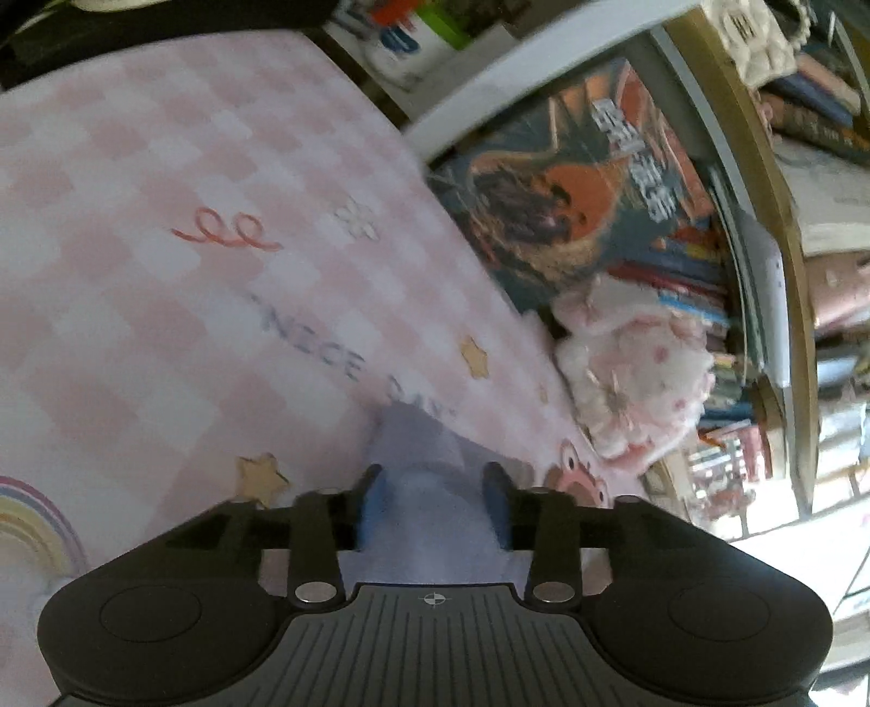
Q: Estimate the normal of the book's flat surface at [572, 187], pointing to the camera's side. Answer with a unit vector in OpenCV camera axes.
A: x=-0.22, y=0.40, z=-0.89
